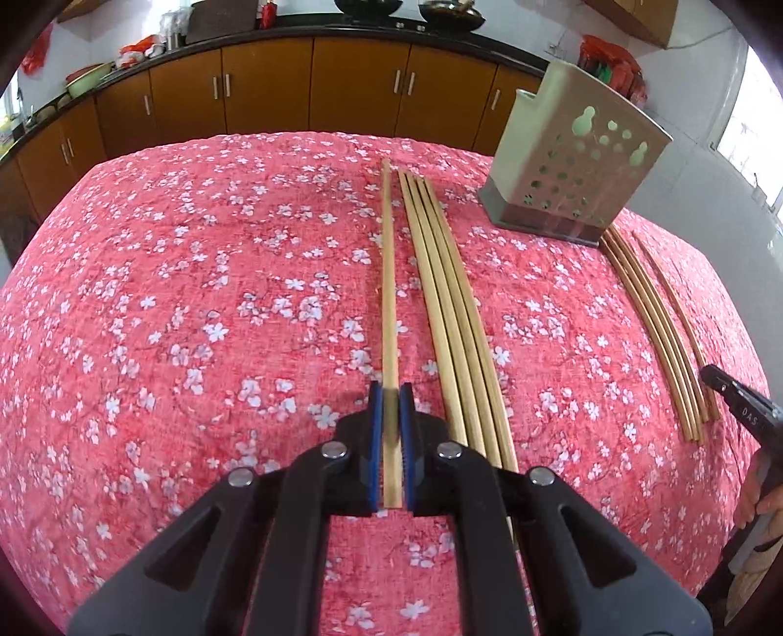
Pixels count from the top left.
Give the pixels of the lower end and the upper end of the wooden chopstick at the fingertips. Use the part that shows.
(393, 508) and (386, 159)
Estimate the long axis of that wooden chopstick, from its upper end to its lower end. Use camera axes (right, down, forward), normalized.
[0.02, 0.81, -0.58]
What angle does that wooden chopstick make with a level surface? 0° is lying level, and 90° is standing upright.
1°
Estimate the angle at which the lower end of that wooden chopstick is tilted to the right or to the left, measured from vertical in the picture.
To the right by 1°
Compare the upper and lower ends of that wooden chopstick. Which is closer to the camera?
The lower end
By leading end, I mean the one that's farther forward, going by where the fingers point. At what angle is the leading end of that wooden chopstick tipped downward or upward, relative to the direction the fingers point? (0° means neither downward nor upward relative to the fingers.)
Upward by 39°
